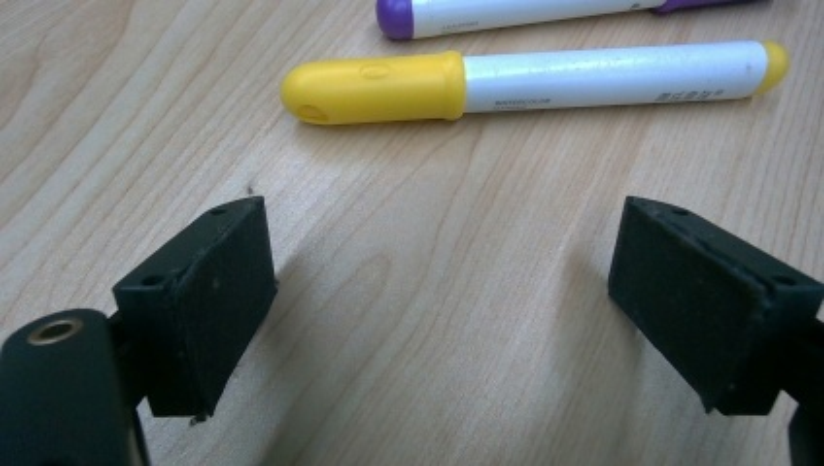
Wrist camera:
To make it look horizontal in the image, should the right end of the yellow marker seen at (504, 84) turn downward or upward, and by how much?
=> turn it 4 degrees down
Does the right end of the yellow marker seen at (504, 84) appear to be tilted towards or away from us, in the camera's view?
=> away
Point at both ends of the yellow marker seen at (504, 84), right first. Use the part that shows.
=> (788, 66) and (281, 99)
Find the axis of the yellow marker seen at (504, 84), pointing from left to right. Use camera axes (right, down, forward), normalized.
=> (0.99, -0.09, 0.07)
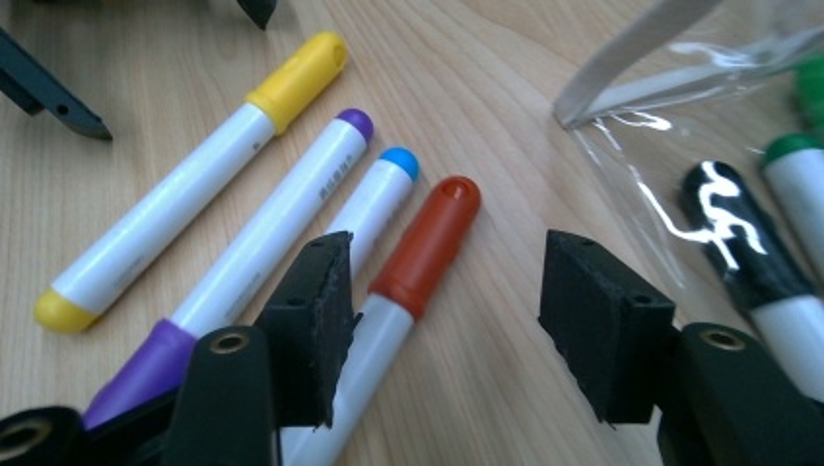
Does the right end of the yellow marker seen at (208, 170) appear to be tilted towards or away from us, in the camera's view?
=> away
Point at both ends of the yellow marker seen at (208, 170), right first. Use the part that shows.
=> (341, 39) and (50, 328)
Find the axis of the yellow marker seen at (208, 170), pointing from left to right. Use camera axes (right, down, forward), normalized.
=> (0.54, -0.76, 0.36)
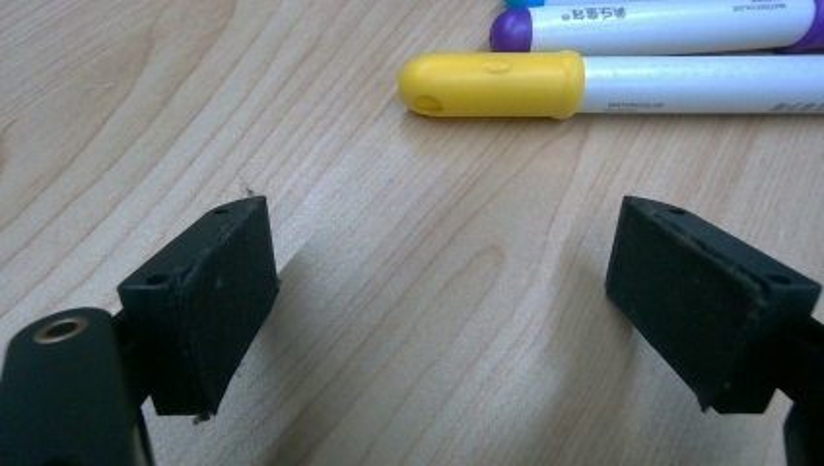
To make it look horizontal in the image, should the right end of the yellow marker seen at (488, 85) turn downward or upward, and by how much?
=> turn it 1 degree down
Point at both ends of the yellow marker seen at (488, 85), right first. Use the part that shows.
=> (583, 84) and (399, 86)
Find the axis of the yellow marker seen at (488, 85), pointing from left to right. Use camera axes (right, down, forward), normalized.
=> (1.00, -0.01, -0.01)
